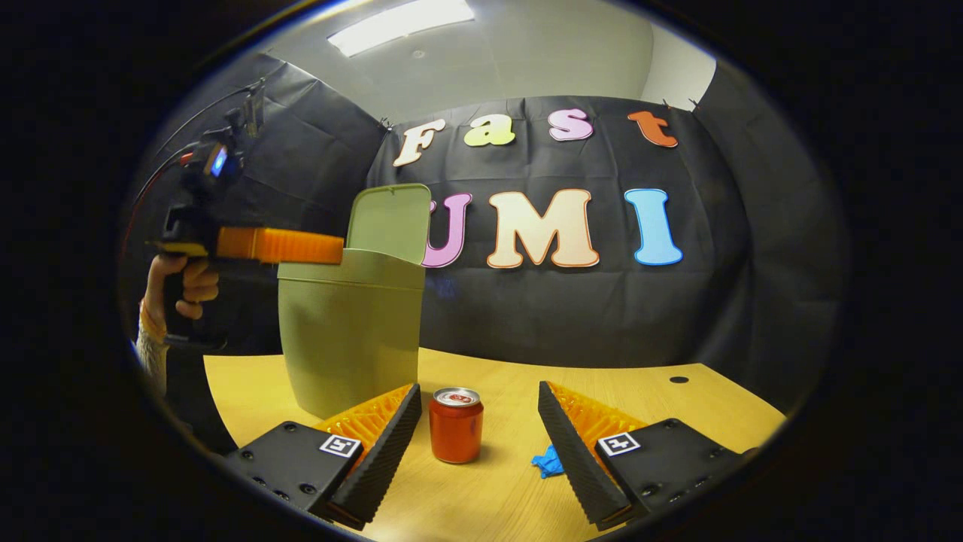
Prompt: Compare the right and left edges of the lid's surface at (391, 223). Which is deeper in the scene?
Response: left

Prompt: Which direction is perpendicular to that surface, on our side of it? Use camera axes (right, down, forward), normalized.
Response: (-0.09, -0.01, -1.00)

